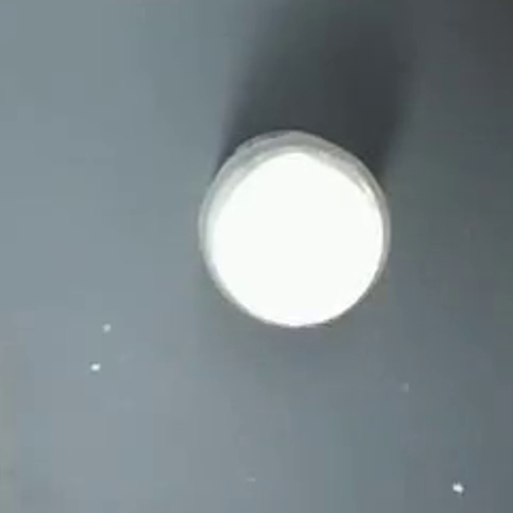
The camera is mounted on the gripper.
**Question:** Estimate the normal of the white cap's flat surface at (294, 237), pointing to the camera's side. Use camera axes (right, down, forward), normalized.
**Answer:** (0.01, 0.09, -1.00)

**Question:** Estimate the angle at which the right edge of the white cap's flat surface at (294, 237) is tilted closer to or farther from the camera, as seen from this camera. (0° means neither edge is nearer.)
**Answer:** 2° farther.

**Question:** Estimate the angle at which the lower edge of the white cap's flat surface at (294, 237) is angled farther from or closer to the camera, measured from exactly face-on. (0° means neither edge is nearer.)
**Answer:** 4° farther.

